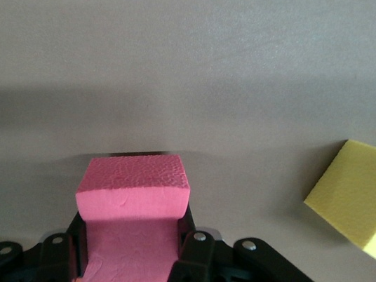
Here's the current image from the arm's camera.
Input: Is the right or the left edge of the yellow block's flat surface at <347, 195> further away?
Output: the left edge
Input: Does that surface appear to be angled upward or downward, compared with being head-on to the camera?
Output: upward
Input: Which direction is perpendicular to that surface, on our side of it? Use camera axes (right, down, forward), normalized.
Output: [-0.83, -0.47, -0.31]
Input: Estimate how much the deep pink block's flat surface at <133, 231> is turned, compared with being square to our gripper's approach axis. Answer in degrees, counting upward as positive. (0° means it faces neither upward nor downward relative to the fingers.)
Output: 0
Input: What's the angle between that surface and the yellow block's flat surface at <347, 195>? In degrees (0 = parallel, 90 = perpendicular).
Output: 86 degrees
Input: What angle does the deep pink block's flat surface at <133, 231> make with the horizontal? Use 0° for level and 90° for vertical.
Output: 2 degrees
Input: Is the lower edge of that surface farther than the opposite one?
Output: yes
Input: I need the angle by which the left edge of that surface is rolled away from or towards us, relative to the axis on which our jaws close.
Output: 1 degree towards us
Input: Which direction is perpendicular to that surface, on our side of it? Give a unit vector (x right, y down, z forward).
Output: [0.16, 0.21, -0.96]
